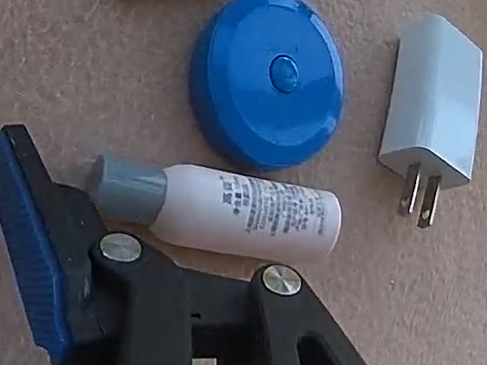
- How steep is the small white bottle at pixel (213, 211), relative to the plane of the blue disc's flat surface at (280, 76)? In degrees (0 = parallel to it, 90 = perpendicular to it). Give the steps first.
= Ends: left (87, 178); right (337, 239)
Axis, right to left (right, down, forward): [-0.88, -0.24, -0.41]
Other normal: [0.52, -0.05, -0.85]
Result: 5 degrees
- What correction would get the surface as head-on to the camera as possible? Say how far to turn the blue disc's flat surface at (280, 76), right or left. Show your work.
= Normal (right, down, forward): [0.52, -0.05, -0.85]
Result: turn it 35 degrees left
